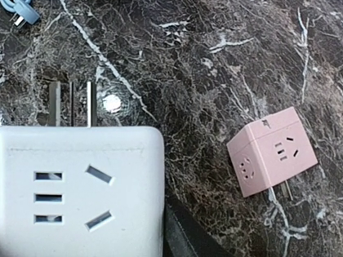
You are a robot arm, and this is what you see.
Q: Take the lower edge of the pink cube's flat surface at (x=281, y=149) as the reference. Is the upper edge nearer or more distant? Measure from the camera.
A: more distant
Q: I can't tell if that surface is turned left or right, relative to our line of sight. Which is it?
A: right
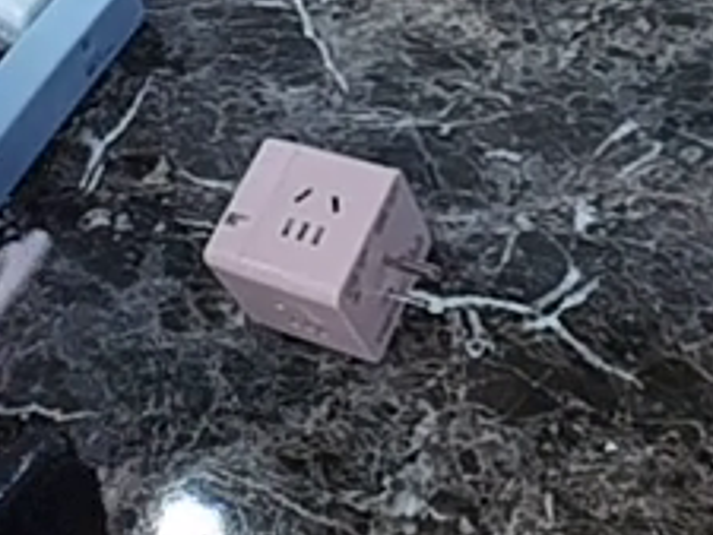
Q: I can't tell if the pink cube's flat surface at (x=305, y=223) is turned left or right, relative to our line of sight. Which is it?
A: left
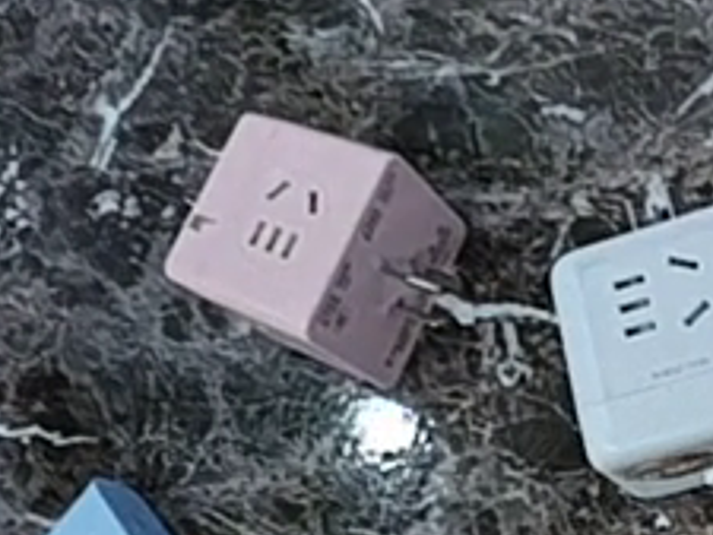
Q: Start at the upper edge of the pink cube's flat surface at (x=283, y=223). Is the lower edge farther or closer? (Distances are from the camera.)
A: closer
